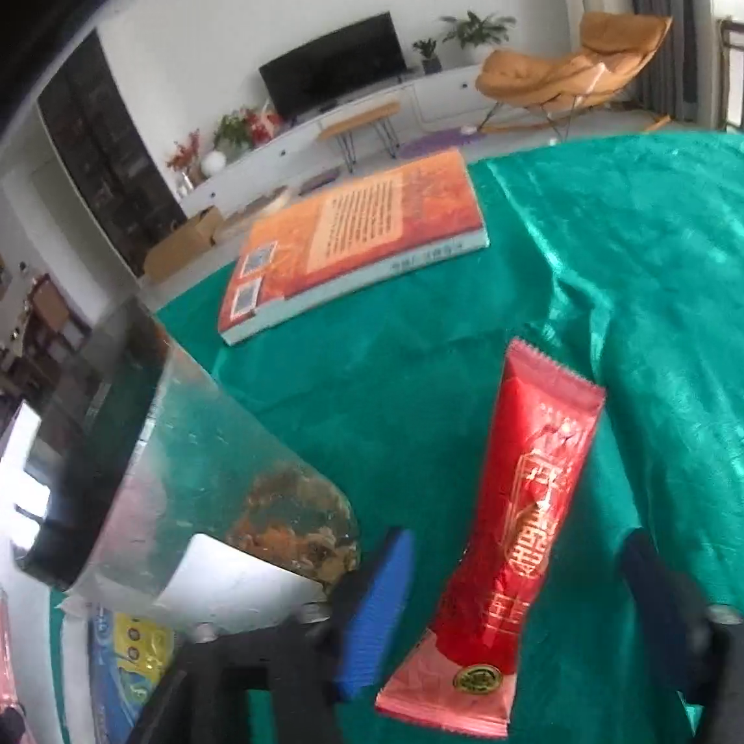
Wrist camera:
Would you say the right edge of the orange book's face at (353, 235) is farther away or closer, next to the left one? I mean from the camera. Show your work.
Normal (right, down, forward): (-0.42, -0.55, -0.72)
Result: Closer.
